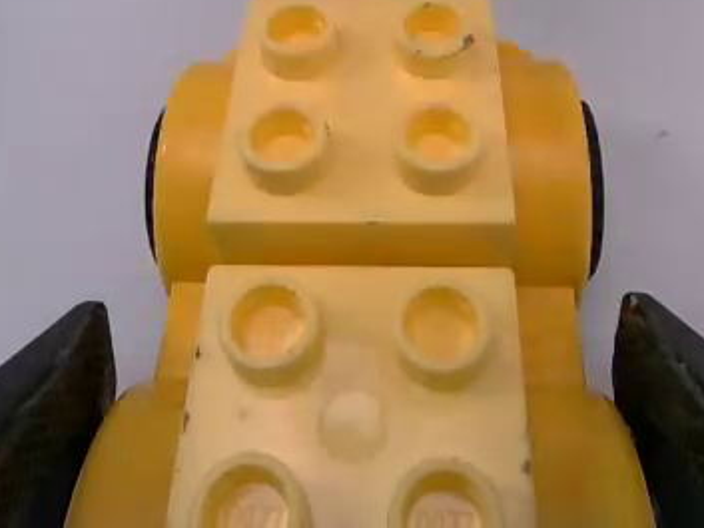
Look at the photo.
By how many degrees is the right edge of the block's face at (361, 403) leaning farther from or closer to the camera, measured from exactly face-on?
closer to the camera by 3 degrees
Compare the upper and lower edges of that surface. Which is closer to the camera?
the lower edge
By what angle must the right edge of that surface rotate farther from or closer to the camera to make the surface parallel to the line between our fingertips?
turn it farther from the camera by 2 degrees
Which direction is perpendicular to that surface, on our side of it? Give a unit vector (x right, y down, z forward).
[-0.07, -0.42, -0.91]
